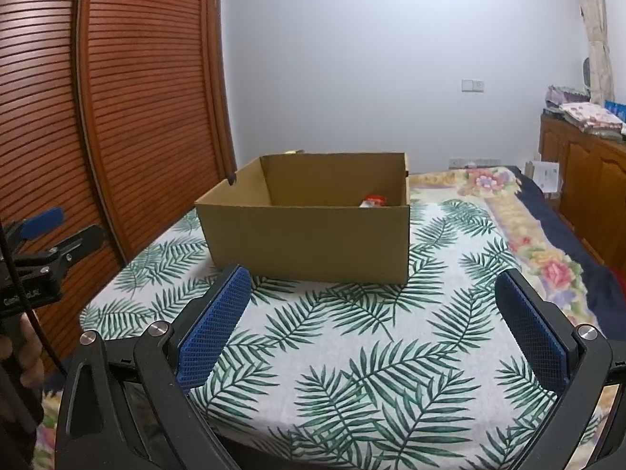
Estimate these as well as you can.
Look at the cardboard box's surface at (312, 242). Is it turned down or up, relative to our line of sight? Down.
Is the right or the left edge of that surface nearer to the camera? Right.
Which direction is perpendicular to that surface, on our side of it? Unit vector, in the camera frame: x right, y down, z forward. [-0.25, 0.56, -0.79]
